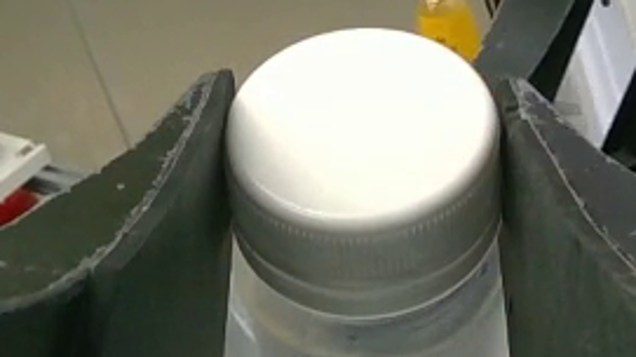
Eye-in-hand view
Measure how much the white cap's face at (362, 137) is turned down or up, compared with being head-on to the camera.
40 deg up.
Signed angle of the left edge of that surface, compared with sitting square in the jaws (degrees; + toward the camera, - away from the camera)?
0
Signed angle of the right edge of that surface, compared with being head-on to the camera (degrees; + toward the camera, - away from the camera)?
2
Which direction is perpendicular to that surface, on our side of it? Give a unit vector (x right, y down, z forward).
[-0.06, -0.60, -0.80]
